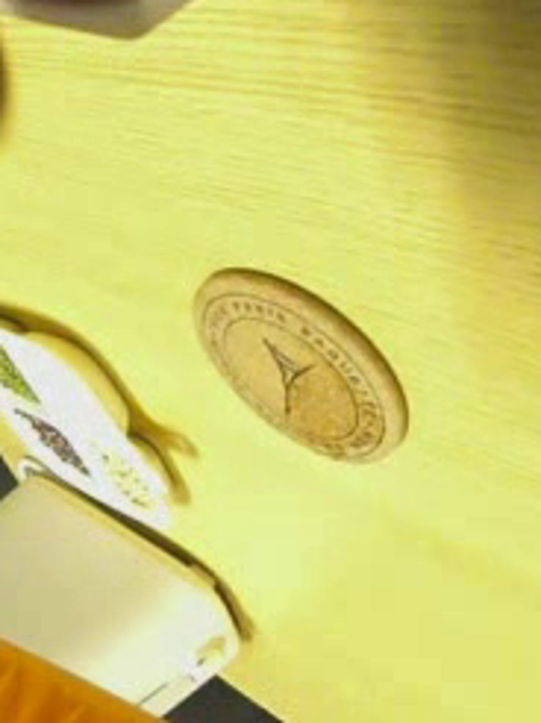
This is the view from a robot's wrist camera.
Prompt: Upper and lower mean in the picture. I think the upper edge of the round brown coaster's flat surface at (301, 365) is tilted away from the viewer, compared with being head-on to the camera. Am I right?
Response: no

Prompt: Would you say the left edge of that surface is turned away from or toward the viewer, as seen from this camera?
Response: away

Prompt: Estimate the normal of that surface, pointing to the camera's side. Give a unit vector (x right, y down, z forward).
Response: (-0.63, 0.65, -0.43)

